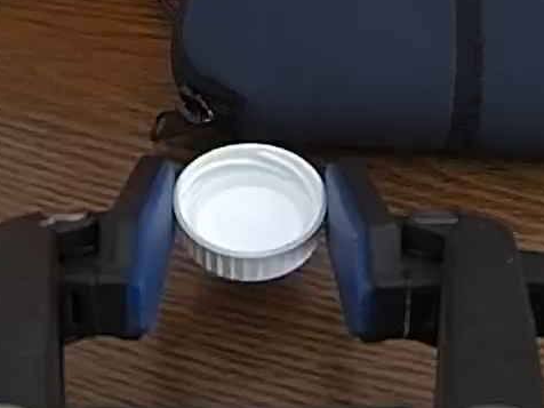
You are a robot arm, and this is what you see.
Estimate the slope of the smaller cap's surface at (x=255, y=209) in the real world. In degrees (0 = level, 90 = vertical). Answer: 13°
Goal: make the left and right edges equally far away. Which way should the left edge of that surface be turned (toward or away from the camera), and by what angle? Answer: turn it away from the camera by 2°
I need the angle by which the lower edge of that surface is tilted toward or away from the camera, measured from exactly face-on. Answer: toward the camera by 35°
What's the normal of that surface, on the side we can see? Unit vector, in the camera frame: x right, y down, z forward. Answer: x=0.05, y=-0.58, z=-0.82
